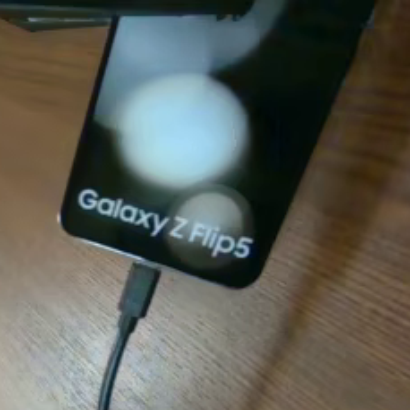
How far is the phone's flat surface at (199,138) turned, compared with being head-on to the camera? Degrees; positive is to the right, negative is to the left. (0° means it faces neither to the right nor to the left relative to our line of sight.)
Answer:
-7
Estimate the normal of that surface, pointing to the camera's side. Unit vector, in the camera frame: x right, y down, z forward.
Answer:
[-0.11, -0.02, -0.99]
